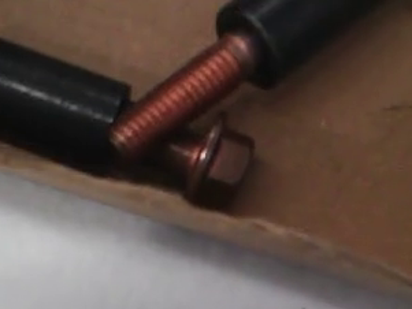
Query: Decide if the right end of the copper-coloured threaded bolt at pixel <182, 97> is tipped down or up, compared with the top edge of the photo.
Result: Up
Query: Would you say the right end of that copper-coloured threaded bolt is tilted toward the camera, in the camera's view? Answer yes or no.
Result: No
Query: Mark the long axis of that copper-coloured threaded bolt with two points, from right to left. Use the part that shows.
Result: <254, 43> and <116, 148>
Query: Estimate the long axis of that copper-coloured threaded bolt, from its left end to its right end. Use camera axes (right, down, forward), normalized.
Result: (0.75, -0.57, 0.32)
